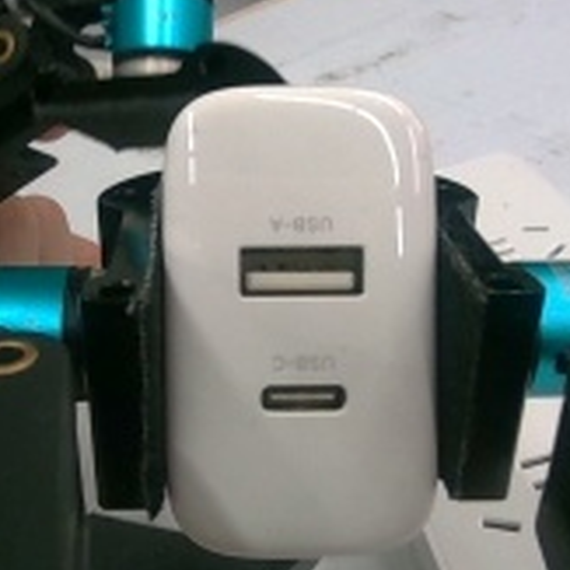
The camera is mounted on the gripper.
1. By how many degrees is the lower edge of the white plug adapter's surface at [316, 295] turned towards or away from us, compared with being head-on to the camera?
away by 4°
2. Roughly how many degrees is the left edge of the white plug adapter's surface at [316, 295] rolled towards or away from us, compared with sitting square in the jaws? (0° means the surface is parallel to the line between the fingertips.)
away by 2°
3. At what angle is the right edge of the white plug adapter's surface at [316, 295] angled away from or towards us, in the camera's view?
away by 6°
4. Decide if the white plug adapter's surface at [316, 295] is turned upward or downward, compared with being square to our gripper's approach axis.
up
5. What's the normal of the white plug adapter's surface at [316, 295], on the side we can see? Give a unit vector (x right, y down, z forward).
x=0.06, y=0.05, z=-1.00
